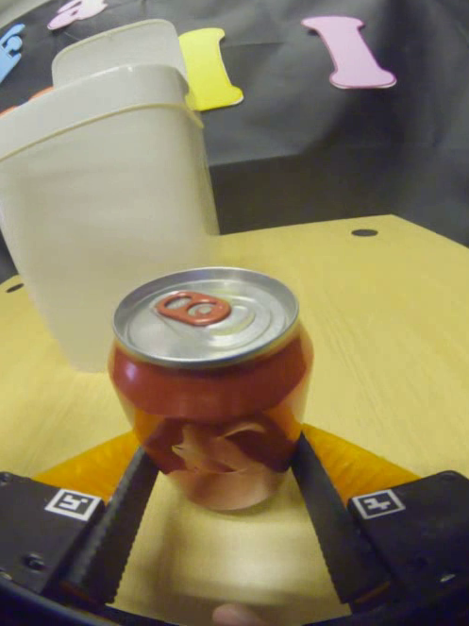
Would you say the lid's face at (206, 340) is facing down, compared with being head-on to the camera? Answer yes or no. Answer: No.
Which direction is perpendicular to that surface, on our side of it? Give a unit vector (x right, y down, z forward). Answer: [-0.06, -0.77, -0.64]
